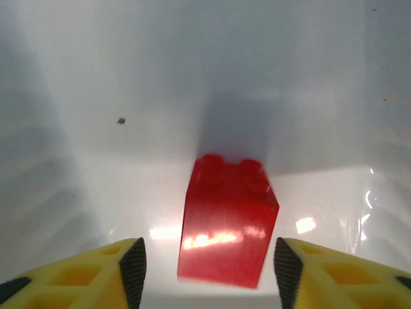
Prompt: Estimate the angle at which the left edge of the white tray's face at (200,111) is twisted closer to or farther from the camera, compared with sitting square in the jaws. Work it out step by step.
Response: Normal (right, down, forward): x=-0.11, y=0.35, z=-0.93
Line between the fingertips: x=1.00, y=-0.01, z=-0.01
Result: farther by 6 degrees

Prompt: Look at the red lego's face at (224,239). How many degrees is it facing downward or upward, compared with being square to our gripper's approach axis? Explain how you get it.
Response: Normal (right, down, forward): x=-0.08, y=0.34, z=-0.94
Fingers: x=0.01, y=-0.43, z=0.90
Result: up by 6 degrees

